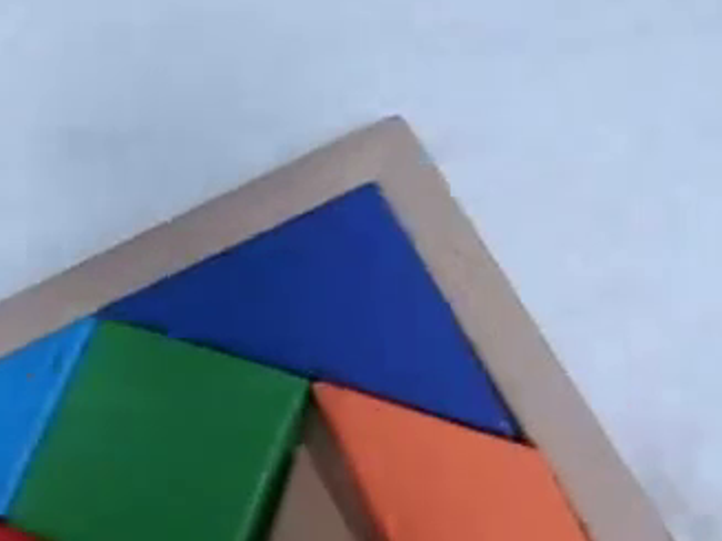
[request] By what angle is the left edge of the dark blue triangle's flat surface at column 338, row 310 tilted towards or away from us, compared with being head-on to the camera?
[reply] away by 7°
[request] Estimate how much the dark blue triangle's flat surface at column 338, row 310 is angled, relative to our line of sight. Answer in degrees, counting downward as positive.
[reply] -29
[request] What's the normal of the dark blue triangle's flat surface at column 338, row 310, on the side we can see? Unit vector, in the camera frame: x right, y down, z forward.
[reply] (-0.09, -0.51, -0.85)
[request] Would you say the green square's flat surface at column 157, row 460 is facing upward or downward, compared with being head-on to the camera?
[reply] up
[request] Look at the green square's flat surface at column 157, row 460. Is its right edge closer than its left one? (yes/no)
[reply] yes
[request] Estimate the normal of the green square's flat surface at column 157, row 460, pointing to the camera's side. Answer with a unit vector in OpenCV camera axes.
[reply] (-0.13, -0.49, -0.86)
